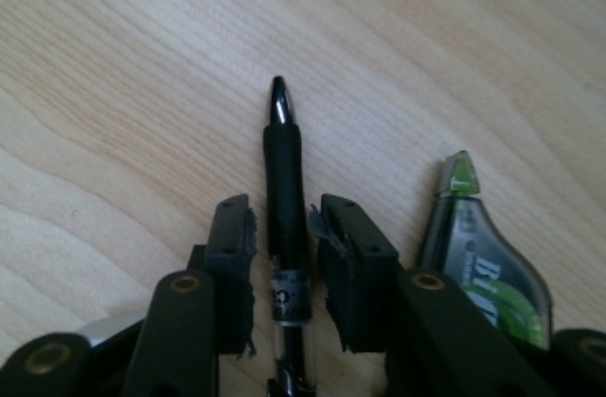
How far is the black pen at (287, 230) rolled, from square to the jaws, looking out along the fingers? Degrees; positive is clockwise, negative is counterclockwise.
-3
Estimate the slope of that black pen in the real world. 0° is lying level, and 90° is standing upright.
2°
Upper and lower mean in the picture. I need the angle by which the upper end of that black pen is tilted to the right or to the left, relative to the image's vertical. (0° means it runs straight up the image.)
3° left
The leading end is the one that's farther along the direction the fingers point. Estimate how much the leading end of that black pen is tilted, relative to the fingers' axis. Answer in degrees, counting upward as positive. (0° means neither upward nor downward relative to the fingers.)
64
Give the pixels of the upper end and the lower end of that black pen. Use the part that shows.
(277, 76) and (296, 396)
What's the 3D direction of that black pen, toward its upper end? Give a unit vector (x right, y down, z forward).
(-0.06, -0.99, 0.13)
